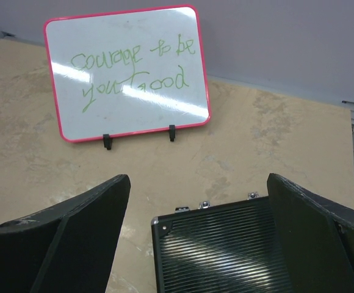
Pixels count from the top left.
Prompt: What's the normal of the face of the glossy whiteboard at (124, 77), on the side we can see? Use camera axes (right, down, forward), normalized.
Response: (-0.03, 0.04, -1.00)

